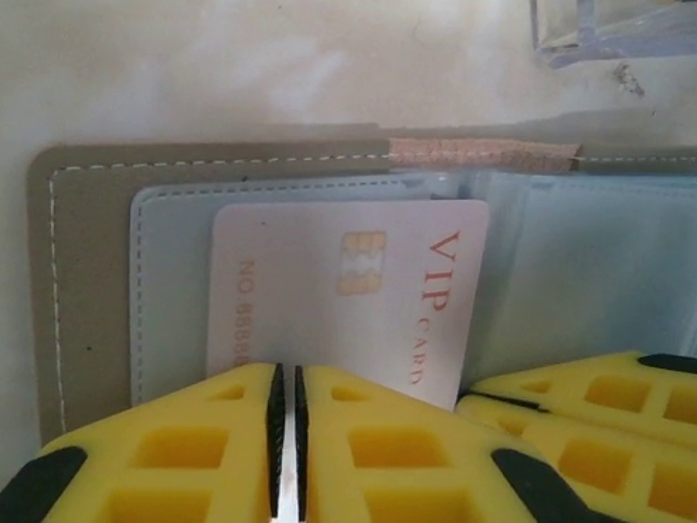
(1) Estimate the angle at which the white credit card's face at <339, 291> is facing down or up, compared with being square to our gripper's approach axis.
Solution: up by 13 degrees
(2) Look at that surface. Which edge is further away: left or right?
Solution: right
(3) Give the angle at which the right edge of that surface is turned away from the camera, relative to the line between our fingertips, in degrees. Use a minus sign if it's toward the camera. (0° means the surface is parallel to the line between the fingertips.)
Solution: 22
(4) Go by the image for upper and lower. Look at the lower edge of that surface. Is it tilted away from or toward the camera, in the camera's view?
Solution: away
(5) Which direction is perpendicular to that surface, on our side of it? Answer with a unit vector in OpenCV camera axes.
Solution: [0.47, 0.32, -0.82]
